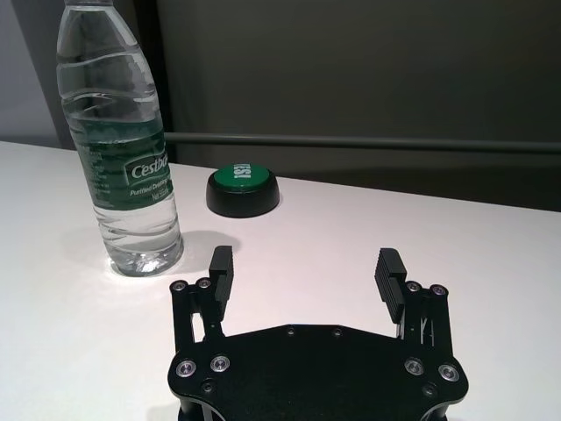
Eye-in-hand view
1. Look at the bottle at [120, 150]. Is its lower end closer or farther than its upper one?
farther
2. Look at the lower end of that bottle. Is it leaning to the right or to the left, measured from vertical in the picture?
right
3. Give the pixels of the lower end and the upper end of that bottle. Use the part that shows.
[152, 274] and [82, 0]
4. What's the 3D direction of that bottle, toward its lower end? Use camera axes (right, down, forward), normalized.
(0.02, 0.88, 0.48)
